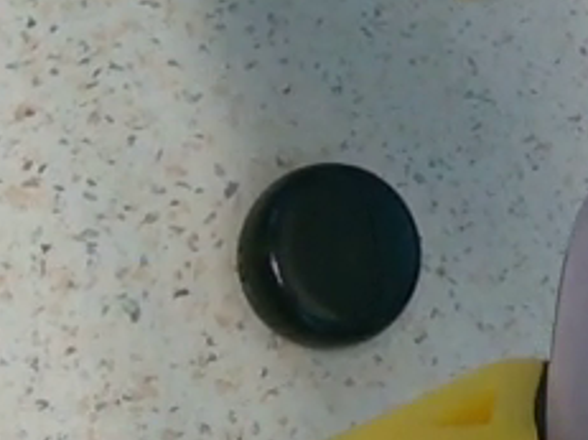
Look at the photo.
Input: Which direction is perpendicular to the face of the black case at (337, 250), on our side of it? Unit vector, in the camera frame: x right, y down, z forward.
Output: [0.39, -0.22, -0.90]
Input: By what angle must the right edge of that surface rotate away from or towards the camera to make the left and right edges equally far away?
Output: turn it 25° towards the camera
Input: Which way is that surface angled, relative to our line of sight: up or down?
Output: up
